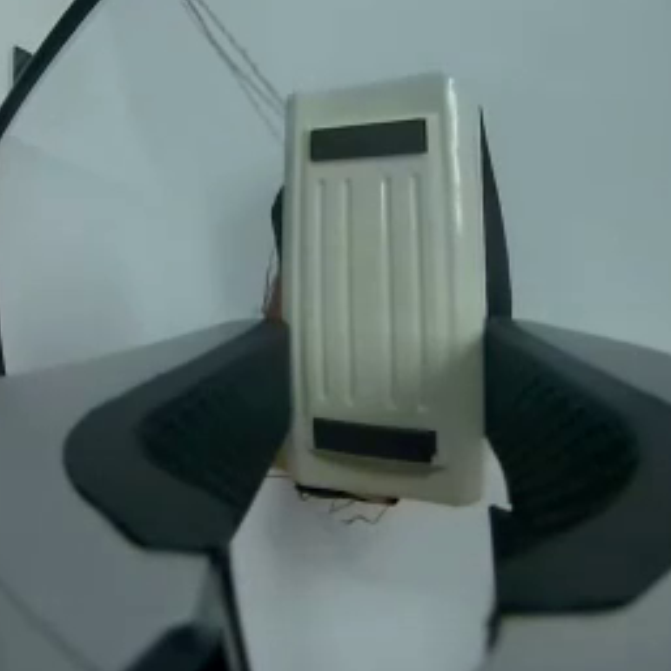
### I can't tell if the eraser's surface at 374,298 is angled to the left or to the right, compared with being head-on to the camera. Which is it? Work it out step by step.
Normal (right, down, forward): [-0.35, 0.20, -0.91]
Result: Left

